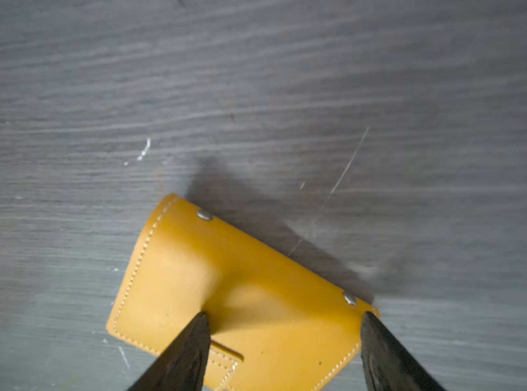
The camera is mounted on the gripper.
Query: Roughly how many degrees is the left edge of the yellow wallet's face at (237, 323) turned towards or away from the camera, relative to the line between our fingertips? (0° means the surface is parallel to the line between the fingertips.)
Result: Away by 5°
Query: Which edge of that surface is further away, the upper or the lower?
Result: Lower
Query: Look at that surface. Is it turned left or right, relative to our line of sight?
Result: Left
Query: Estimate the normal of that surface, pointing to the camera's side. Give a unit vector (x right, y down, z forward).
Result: [-0.19, 0.28, -0.94]
